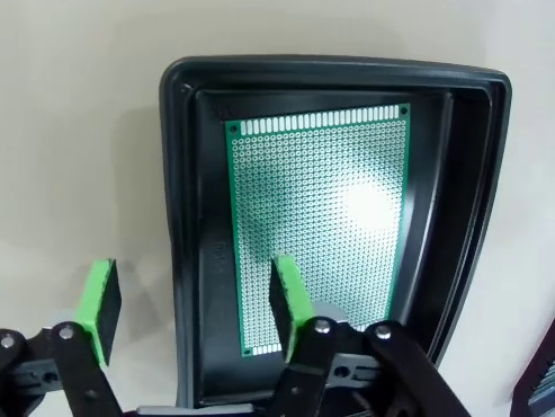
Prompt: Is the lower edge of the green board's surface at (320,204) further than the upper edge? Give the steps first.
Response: Normal (right, down, forward): [0.26, 0.41, -0.87]
Result: yep

